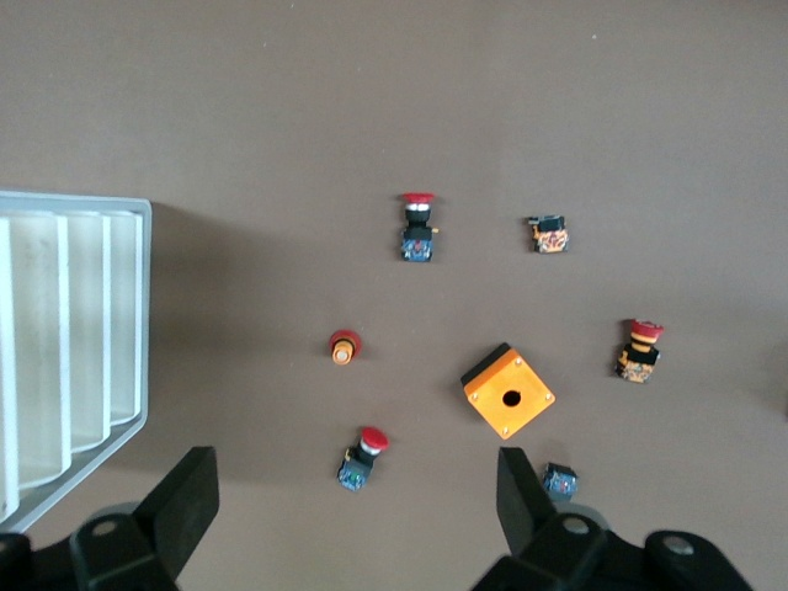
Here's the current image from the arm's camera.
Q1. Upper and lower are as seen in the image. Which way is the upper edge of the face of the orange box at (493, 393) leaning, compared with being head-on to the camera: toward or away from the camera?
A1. toward

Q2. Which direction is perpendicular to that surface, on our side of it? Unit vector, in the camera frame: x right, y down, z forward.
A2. (0.01, 0.17, -0.98)

